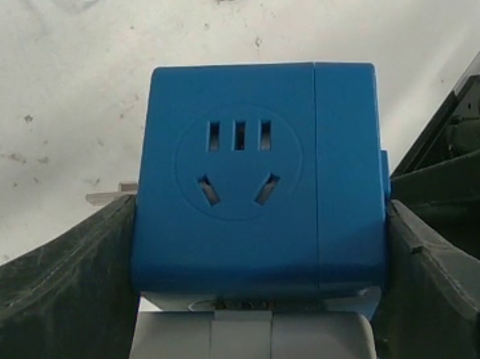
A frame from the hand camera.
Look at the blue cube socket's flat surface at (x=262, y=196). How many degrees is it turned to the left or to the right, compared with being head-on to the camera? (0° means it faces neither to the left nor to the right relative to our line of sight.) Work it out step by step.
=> Normal (right, down, forward): (-0.12, -0.36, -0.92)
Result: to the left by 5 degrees
